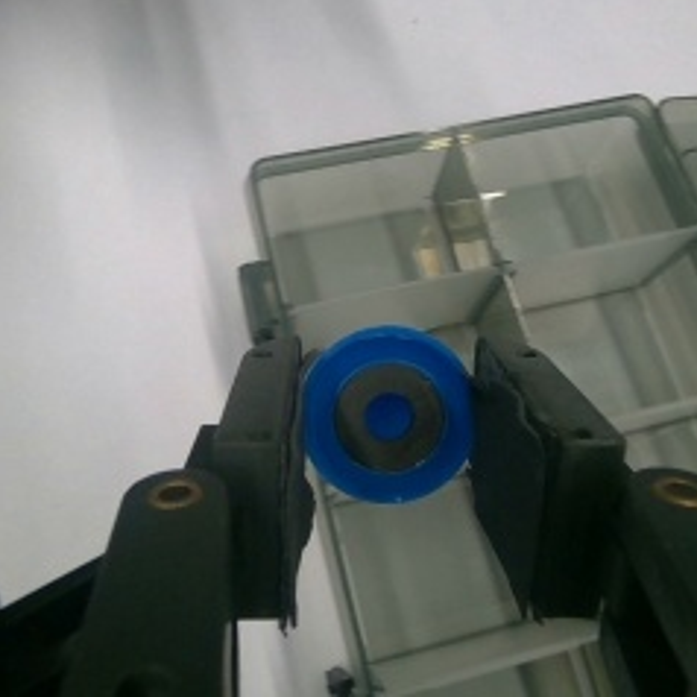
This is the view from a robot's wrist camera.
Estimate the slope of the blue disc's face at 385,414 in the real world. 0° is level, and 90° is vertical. 26°.
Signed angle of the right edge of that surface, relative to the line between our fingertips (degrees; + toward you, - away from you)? 3
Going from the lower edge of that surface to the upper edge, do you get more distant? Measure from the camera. No.
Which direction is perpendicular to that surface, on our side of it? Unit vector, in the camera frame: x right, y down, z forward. (-0.02, 0.12, -0.99)
